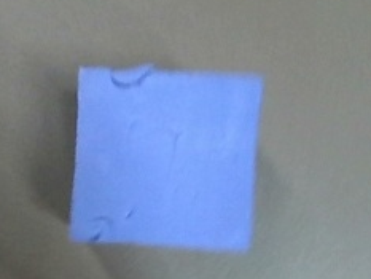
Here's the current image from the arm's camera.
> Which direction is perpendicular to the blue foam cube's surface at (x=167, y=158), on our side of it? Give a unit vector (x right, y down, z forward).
(0.10, -0.10, -0.99)
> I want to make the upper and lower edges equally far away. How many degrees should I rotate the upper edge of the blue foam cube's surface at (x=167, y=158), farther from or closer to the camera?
turn it closer to the camera by 4 degrees
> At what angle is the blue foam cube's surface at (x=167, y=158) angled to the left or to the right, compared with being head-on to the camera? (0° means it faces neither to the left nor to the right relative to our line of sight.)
right by 4 degrees
